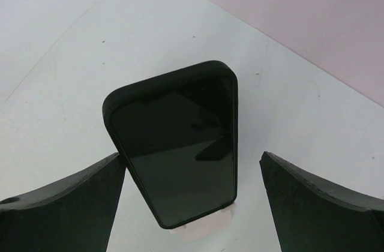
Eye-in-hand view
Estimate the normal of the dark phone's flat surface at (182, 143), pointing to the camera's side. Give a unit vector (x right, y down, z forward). (0.22, 0.64, -0.74)
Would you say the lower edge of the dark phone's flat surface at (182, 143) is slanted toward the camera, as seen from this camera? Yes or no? No
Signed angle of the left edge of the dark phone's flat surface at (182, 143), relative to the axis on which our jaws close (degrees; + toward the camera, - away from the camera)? 13
